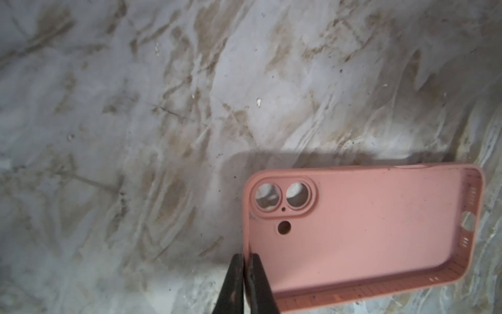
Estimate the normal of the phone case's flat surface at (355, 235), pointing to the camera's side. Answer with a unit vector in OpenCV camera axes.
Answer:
x=0.14, y=0.11, z=-0.98
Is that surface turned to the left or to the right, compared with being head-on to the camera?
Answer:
right
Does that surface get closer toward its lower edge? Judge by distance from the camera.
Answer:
no
